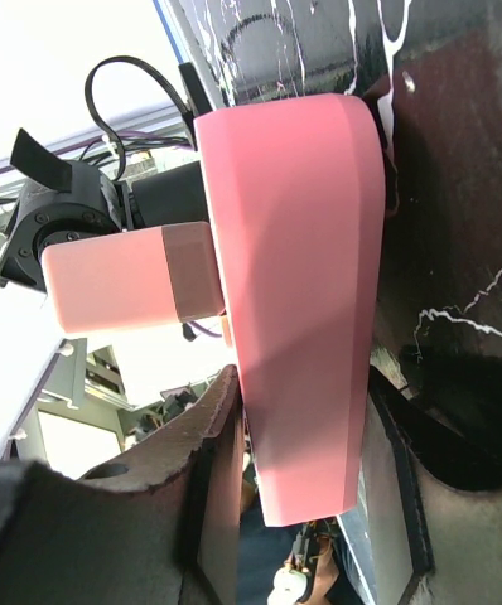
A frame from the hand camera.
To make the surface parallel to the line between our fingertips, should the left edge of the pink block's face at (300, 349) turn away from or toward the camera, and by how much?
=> Turn it 9° away from the camera.
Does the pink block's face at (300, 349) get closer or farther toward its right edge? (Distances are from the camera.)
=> Farther.
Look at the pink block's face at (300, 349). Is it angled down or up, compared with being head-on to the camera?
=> Down.
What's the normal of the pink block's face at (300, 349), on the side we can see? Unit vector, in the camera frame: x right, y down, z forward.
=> [0.08, 0.65, -0.75]
